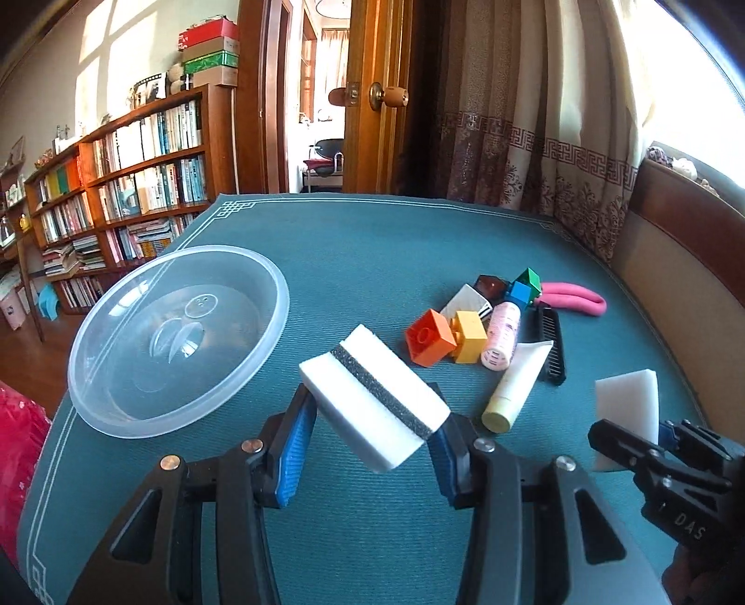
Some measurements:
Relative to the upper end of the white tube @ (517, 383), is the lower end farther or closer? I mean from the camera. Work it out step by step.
Ends: lower (490, 430); upper (540, 334)
Axis, upper to lower (right, down, forward): (-0.66, 0.42, -0.62)
Result: closer
